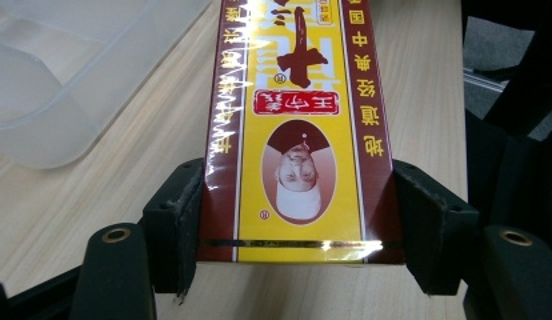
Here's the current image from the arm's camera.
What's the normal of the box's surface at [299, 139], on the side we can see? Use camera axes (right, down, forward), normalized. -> (0.02, -0.35, -0.94)
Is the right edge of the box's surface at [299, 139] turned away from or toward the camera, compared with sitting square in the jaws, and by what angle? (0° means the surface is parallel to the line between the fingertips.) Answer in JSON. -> {"direction": "none", "degrees": 0}
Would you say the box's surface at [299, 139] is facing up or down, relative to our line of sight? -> up
